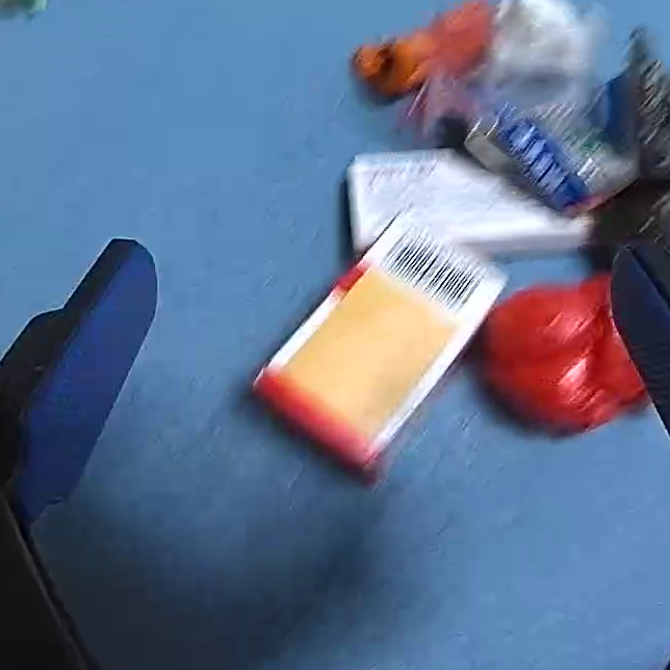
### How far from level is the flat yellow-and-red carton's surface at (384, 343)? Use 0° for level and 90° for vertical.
3 deg.

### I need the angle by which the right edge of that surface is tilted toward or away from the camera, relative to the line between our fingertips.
4 deg away from the camera.

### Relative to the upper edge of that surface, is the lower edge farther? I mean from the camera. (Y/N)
N

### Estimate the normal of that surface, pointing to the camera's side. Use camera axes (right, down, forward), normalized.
[0.03, -0.32, -0.95]

